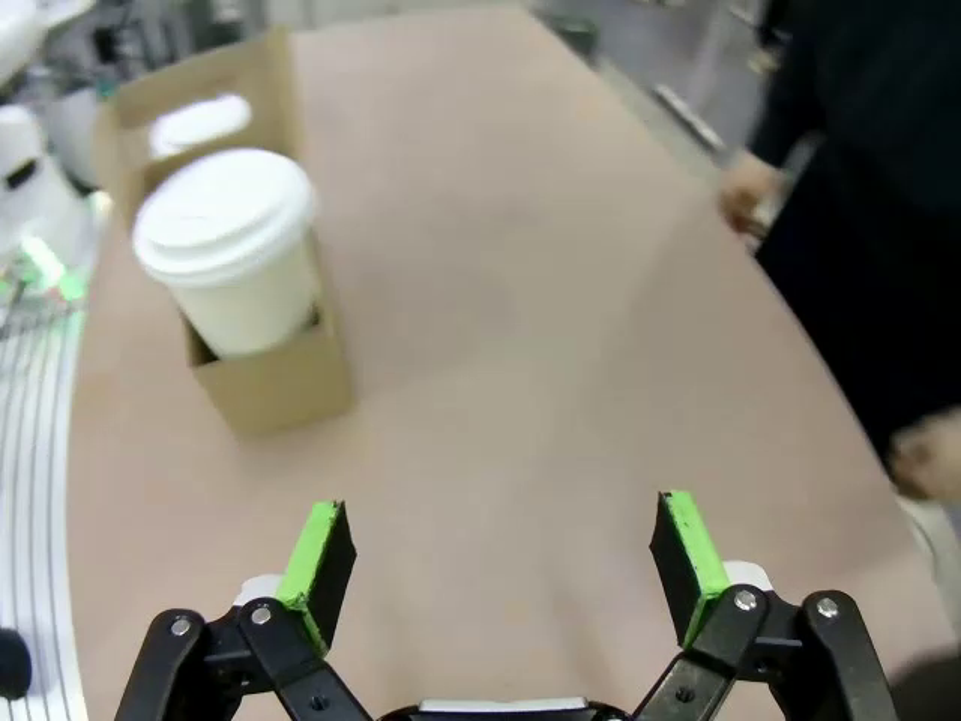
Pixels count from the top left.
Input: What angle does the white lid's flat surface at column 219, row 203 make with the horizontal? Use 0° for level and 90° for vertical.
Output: 2 deg.
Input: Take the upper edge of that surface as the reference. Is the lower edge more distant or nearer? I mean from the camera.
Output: Nearer.
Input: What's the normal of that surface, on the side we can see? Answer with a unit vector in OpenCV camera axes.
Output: x=0.05, y=-0.54, z=-0.84
